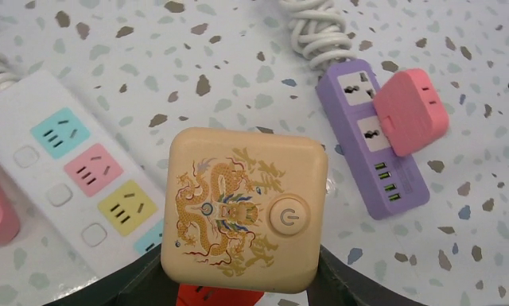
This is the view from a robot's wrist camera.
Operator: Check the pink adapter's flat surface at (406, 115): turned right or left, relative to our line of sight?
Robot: Left.
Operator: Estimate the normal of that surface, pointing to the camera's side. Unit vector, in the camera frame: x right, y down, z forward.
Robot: (-0.94, 0.22, -0.27)
